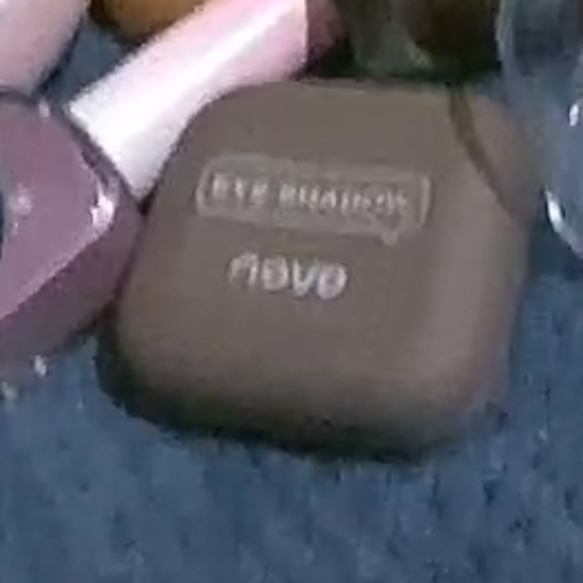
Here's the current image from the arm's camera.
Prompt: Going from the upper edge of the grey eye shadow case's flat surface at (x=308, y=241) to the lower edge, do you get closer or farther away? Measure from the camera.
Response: closer

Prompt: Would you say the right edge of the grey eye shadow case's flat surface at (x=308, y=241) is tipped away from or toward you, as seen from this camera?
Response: toward

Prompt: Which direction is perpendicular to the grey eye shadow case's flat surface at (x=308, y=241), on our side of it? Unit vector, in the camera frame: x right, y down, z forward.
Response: [-0.27, -0.48, -0.84]

